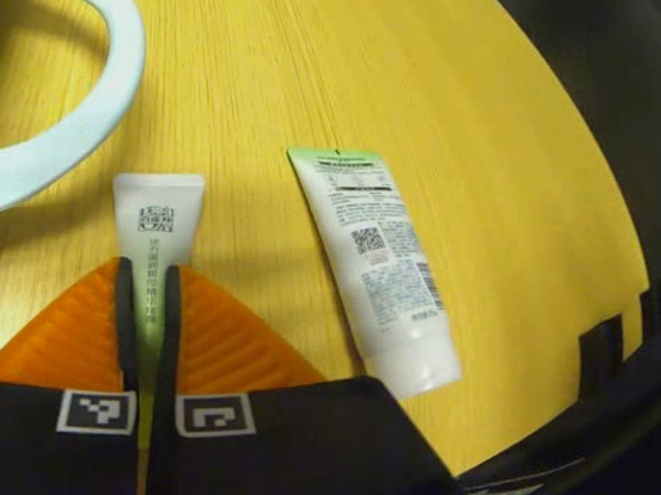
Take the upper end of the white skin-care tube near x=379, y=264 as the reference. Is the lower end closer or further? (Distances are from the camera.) Closer
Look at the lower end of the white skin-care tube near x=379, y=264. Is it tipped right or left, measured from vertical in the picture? Right
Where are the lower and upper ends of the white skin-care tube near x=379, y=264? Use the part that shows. x=416, y=395 and x=326, y=133
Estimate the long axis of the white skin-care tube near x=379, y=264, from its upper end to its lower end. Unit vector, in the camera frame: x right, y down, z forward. (0.26, 0.88, -0.39)
